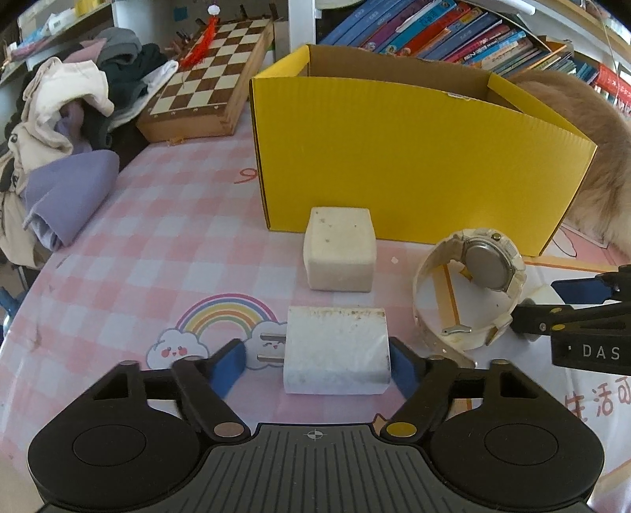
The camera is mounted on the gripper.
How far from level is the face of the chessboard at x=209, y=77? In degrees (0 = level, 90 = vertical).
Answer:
25 degrees.
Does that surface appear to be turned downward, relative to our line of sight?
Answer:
No.
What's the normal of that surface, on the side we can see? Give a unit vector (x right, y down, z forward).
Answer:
x=-0.05, y=-0.31, z=-0.95
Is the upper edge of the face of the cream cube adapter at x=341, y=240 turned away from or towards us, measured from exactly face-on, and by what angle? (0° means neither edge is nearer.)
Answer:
Away by 41 degrees.
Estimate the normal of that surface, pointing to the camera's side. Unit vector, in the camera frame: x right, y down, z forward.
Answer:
x=0.00, y=-0.61, z=-0.79
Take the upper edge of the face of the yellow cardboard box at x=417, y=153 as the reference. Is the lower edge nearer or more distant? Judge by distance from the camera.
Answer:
More distant.
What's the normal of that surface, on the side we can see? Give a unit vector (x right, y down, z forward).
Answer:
x=-0.12, y=0.73, z=-0.67
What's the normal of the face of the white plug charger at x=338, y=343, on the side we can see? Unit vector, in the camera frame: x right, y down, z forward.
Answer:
x=0.00, y=-0.67, z=-0.74
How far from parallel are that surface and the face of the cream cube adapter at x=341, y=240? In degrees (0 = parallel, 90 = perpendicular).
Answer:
5 degrees.
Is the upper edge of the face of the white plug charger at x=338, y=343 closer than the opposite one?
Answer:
No.
